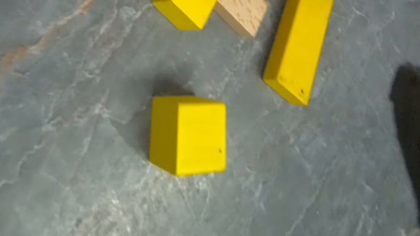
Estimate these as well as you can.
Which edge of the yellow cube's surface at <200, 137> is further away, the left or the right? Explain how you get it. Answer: Normal (right, down, forward): (0.57, 0.10, -0.82)
Result: Right.
